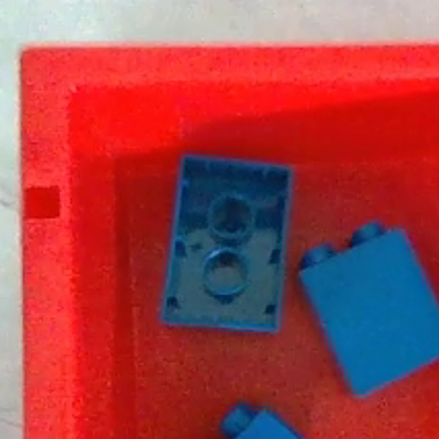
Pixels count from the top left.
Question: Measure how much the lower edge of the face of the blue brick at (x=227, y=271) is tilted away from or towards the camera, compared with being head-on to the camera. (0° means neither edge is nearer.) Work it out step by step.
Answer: Normal (right, down, forward): [-0.03, -0.12, -0.99]
Result: Towards the camera by 4°.

